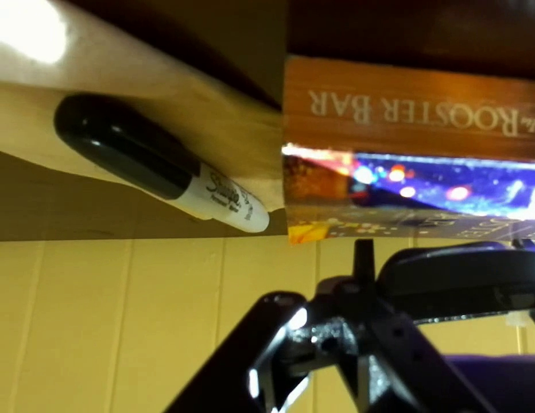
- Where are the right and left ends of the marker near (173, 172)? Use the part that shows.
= (266, 228) and (60, 102)
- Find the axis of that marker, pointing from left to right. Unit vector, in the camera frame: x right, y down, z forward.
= (0.37, 0.28, 0.89)
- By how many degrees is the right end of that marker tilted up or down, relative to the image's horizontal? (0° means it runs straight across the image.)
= Down by 31 deg.
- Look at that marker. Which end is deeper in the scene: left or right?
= Right.
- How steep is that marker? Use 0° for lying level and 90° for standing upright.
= 1 deg.
